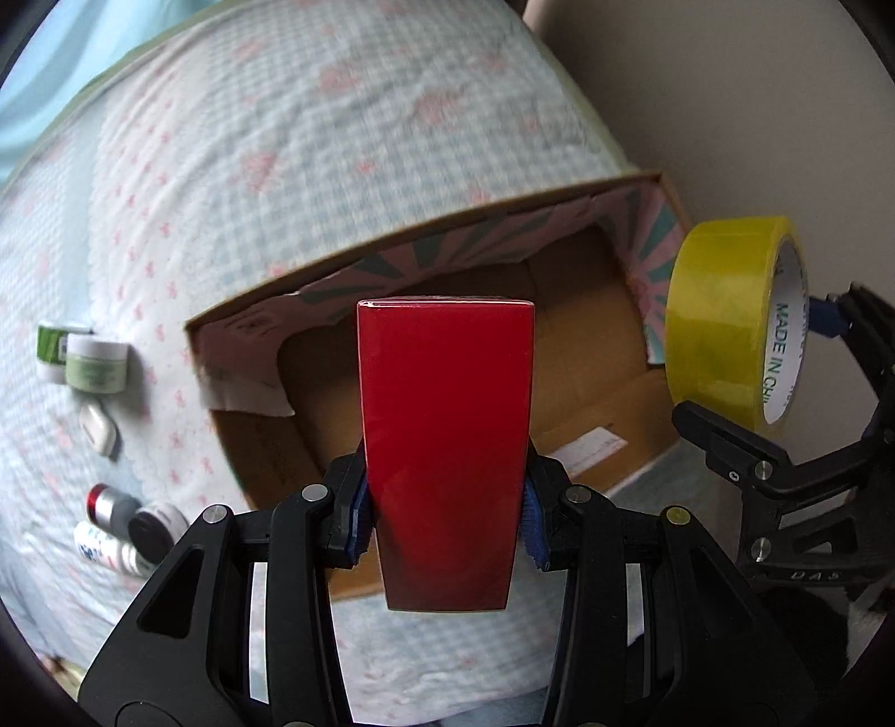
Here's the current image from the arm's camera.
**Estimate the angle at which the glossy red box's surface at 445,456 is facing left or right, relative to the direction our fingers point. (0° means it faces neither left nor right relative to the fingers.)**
Right by 1 degree.

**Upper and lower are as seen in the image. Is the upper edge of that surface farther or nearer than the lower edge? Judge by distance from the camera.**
Nearer.

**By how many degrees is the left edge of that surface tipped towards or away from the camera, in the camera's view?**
Towards by 2 degrees.

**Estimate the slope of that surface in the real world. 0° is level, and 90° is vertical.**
10 degrees.

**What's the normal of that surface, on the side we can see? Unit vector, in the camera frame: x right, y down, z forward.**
[0.03, 0.15, -0.99]

